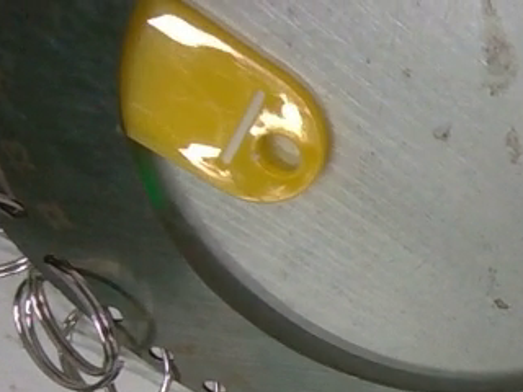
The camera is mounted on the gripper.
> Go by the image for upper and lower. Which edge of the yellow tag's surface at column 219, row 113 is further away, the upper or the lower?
Lower.
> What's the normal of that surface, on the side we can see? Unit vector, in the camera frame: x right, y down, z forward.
(-0.22, 0.47, -0.85)
